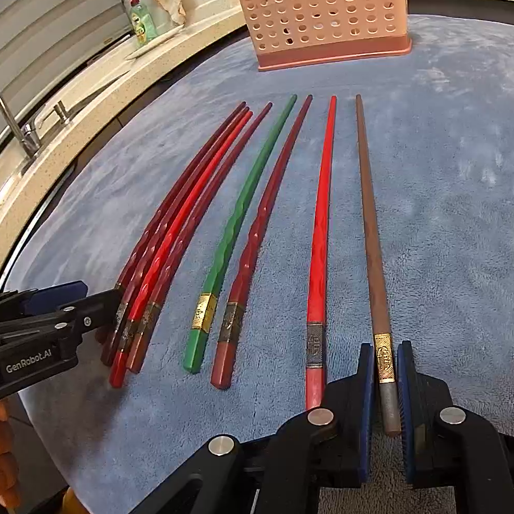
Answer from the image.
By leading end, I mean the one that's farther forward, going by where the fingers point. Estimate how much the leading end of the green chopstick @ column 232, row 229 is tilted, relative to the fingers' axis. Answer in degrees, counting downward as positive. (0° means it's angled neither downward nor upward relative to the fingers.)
-43
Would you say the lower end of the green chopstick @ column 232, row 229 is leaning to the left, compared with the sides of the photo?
yes
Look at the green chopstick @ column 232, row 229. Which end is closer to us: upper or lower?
the lower end
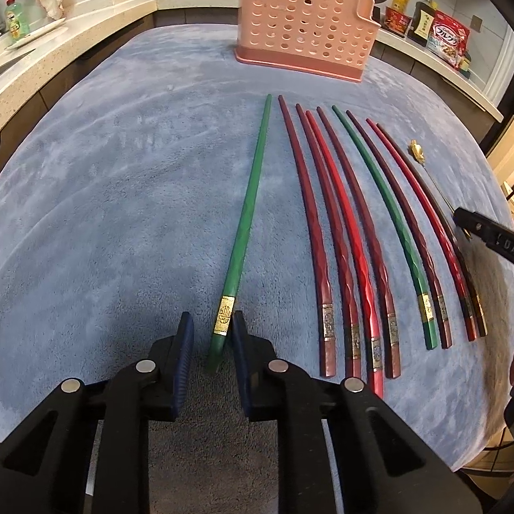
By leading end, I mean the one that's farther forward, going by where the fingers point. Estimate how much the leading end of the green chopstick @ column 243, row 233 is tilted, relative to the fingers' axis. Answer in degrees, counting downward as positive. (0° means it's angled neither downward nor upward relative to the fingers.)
-51
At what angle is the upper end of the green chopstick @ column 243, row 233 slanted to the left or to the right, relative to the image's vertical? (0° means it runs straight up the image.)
12 deg to the right
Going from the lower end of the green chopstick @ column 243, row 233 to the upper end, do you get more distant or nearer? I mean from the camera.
more distant
